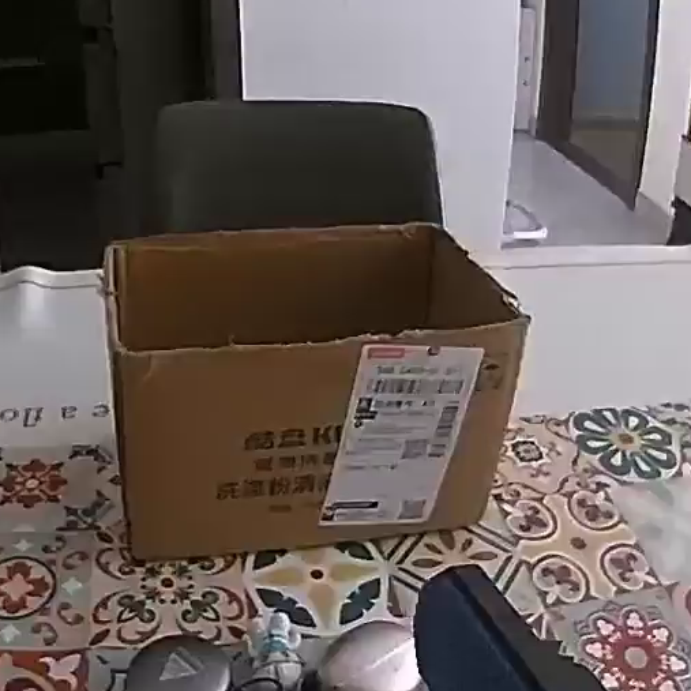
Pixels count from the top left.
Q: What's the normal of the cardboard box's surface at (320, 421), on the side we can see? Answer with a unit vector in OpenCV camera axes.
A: x=0.27, y=0.51, z=-0.82
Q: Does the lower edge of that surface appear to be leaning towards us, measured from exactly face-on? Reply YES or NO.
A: NO
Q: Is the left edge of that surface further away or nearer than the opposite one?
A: Nearer.
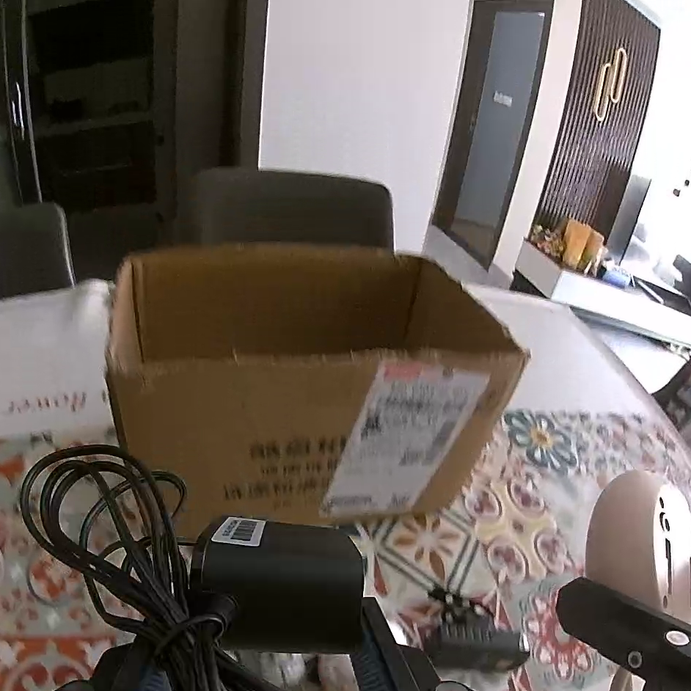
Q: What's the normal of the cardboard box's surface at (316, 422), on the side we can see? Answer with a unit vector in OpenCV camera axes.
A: x=0.30, y=0.56, z=-0.77
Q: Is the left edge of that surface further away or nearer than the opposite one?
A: Nearer.
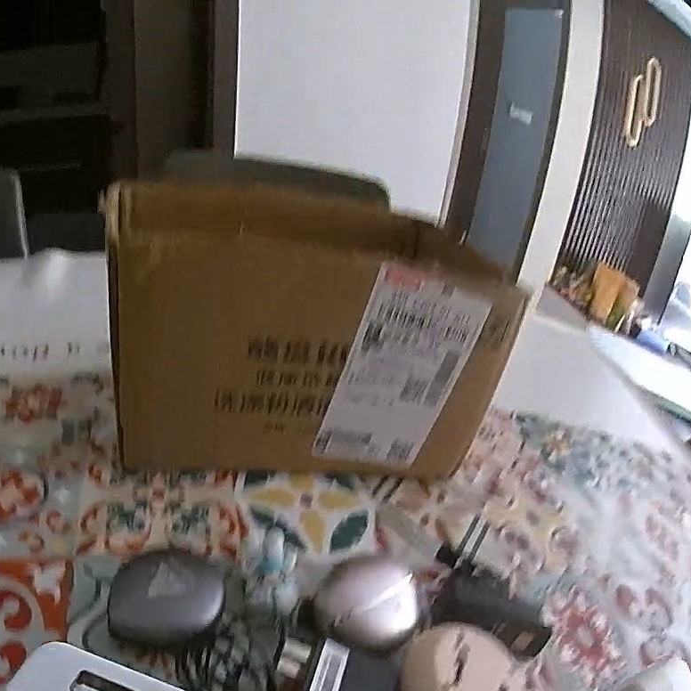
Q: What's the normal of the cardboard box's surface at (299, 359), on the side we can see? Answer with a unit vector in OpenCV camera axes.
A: x=0.29, y=0.49, z=-0.82
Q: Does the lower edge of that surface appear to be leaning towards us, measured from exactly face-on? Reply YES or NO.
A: NO
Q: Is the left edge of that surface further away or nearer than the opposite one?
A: Nearer.
